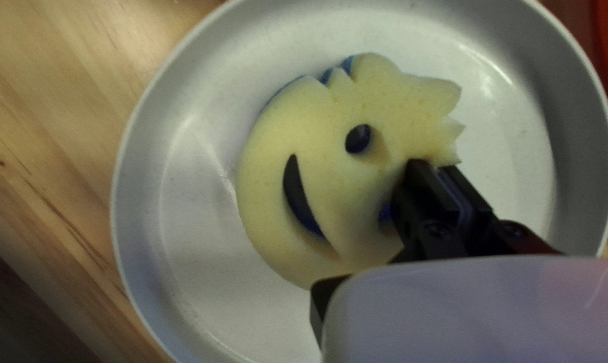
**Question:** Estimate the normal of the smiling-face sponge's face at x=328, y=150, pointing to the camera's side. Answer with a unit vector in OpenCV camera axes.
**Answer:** [-0.02, 0.20, -0.98]

